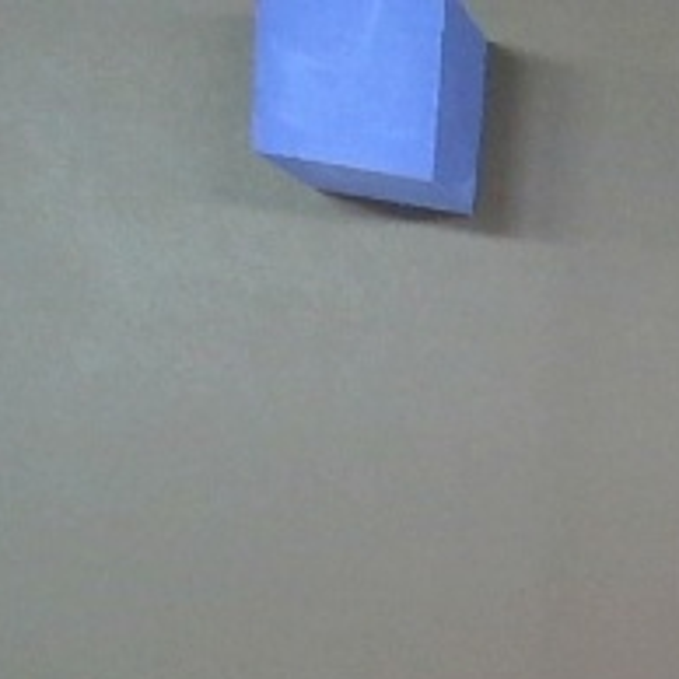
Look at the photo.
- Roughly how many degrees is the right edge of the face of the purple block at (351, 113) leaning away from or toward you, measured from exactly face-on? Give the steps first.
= Normal (right, down, forward): (-0.26, -0.07, -0.96)
Result: Toward me by 14°.
